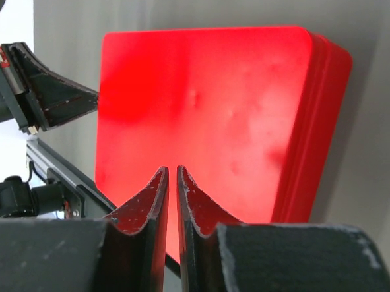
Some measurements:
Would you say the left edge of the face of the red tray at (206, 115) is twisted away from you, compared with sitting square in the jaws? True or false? true
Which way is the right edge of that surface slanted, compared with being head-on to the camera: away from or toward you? toward me
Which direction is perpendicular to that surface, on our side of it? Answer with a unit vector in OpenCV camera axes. [-0.67, 0.11, -0.73]
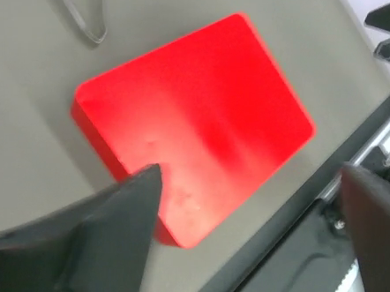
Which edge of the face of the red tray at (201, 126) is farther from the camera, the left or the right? the right edge
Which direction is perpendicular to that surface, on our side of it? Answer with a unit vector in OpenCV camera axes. [0.38, -0.19, -0.90]
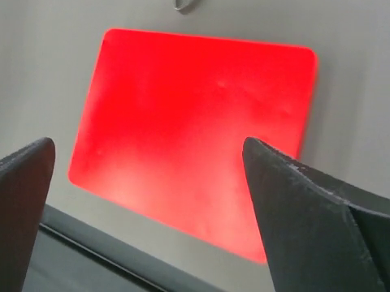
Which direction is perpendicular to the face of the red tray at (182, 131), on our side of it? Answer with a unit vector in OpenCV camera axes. [-0.34, -0.06, -0.94]
